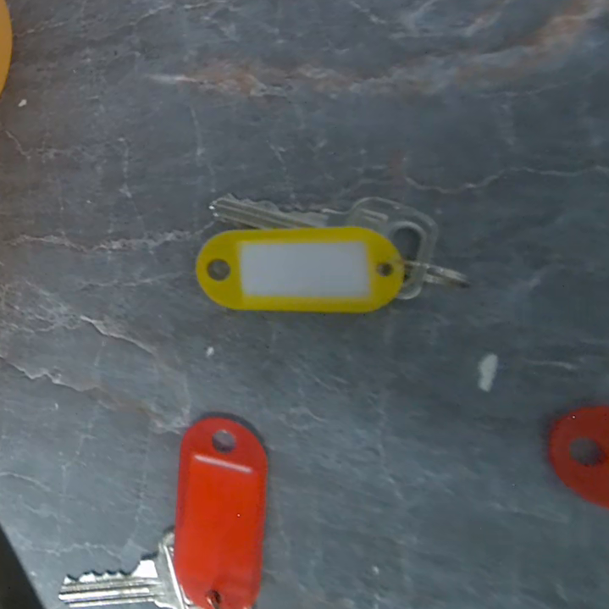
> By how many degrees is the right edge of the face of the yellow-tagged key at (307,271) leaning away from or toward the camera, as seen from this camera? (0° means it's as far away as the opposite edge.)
away from the camera by 8 degrees
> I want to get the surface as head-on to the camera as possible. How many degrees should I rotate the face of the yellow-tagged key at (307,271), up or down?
turn it down by 3 degrees
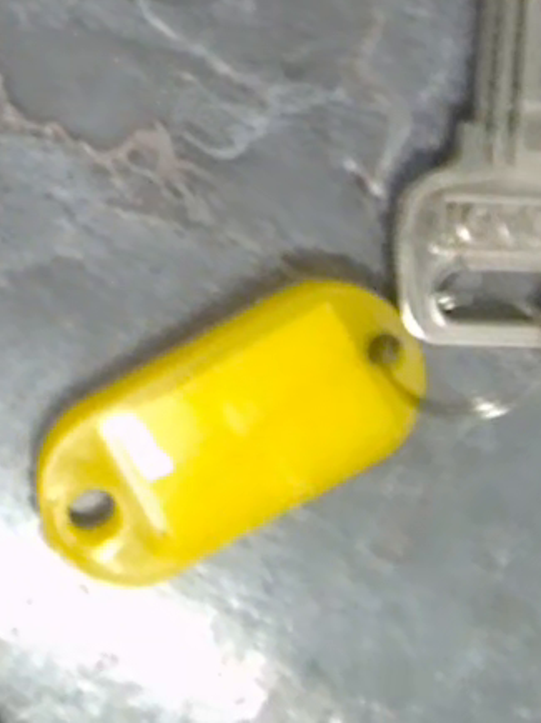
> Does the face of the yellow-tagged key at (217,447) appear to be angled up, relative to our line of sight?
nope
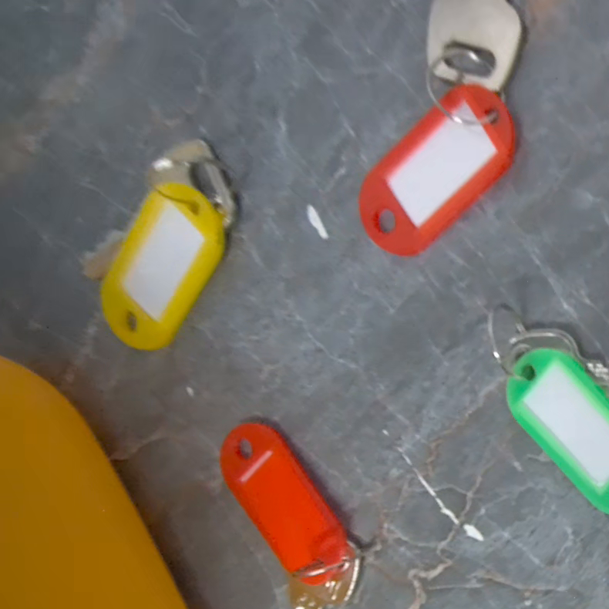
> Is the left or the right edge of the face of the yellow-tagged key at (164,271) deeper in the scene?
the left edge
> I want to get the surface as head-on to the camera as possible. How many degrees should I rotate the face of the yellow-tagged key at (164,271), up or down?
turn it down by 3 degrees
